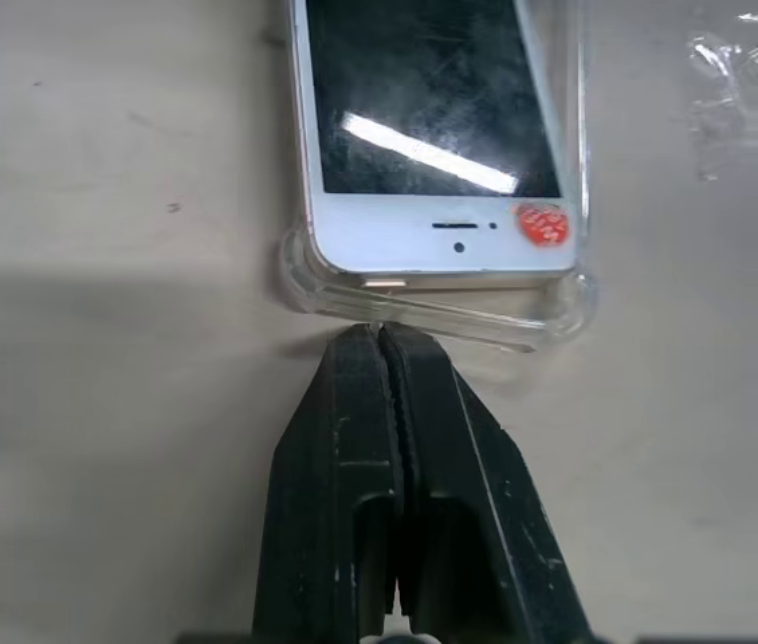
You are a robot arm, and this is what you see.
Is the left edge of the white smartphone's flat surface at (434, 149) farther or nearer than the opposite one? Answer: nearer
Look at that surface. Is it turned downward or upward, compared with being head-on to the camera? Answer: up
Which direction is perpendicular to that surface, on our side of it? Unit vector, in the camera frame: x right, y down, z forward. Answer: [0.31, -0.30, -0.90]
